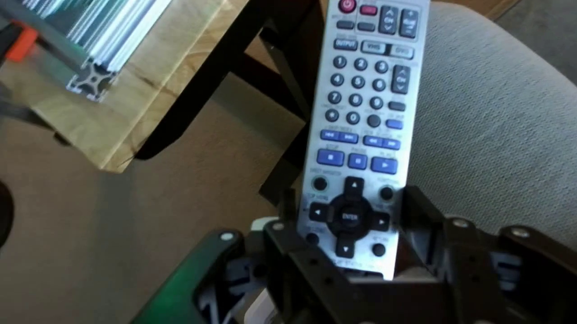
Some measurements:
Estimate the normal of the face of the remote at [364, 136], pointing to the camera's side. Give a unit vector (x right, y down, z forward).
x=-0.06, y=-0.06, z=-1.00
